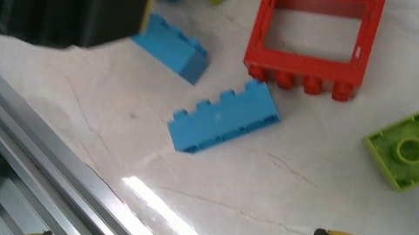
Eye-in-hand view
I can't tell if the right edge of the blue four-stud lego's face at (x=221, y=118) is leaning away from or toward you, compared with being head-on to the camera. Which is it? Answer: Toward me.
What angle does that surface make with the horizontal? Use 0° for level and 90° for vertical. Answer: 0°.
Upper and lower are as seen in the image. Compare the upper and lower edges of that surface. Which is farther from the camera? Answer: The upper edge.
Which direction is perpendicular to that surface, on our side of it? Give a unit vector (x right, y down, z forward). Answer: (-0.28, -0.15, -0.95)
